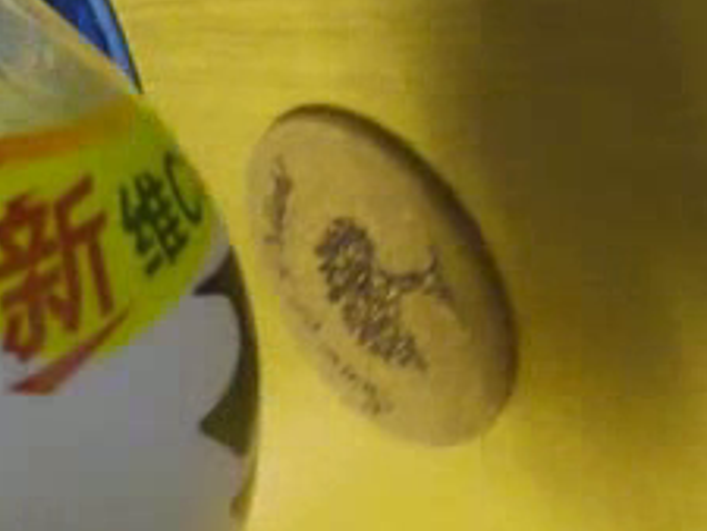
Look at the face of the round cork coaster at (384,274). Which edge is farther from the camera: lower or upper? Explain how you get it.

Normal (right, down, forward): x=-0.77, y=0.45, z=-0.46
Result: the lower edge

